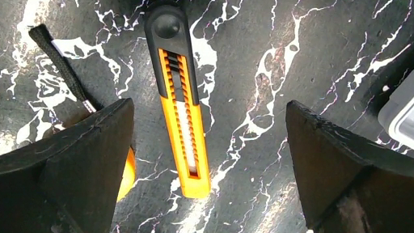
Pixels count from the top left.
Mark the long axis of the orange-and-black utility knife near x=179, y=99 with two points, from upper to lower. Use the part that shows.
x=161, y=4 and x=197, y=198

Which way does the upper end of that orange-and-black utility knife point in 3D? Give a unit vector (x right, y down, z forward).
x=-0.11, y=-0.77, z=-0.63

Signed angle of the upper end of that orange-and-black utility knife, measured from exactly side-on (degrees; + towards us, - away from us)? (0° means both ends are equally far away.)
39

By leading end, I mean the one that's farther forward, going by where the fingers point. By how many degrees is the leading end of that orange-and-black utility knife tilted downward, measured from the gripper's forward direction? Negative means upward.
-71

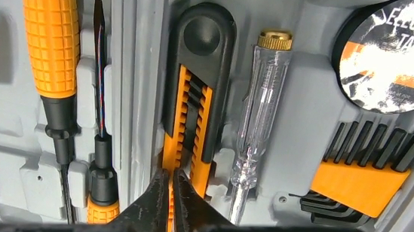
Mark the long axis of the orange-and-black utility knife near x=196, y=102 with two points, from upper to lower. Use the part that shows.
x=208, y=3 and x=185, y=194

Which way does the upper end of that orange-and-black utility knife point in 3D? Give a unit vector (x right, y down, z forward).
x=0.13, y=-0.89, z=-0.43

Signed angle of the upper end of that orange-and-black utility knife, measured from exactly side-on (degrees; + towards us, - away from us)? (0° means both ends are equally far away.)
26

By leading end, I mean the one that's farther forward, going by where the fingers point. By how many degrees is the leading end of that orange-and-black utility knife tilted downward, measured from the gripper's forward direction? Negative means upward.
-71

